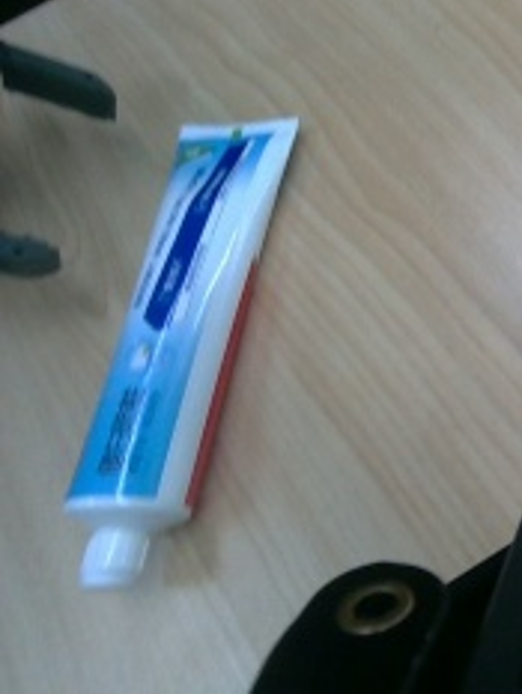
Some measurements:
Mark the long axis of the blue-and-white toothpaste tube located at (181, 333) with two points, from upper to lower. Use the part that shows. (245, 100) and (110, 588)
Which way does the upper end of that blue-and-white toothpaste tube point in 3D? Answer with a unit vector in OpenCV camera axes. (0.16, -0.89, 0.43)
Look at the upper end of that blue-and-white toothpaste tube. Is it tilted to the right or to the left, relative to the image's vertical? Right.
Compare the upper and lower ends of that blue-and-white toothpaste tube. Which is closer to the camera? Lower.
